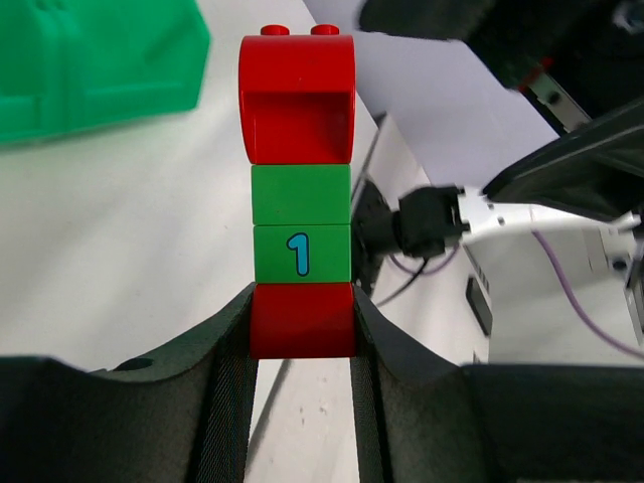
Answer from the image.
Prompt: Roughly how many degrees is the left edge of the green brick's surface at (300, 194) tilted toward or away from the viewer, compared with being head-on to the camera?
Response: away by 3 degrees

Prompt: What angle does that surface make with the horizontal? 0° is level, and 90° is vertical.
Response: 57 degrees

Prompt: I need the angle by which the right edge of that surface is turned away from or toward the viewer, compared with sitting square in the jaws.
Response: away by 1 degree

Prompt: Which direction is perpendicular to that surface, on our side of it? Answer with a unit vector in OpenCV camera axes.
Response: [0.00, 0.20, -0.98]

